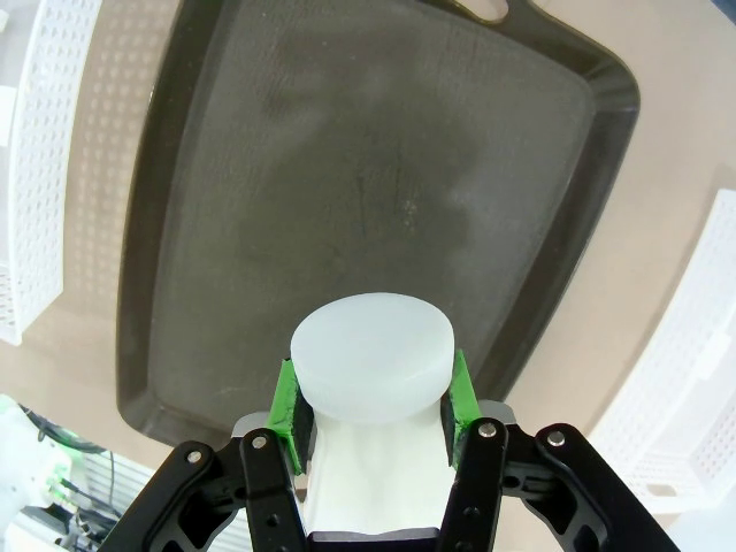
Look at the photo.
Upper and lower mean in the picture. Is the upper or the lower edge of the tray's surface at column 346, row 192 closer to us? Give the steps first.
Normal (right, down, forward): [0.01, 0.36, -0.93]
Result: Upper.
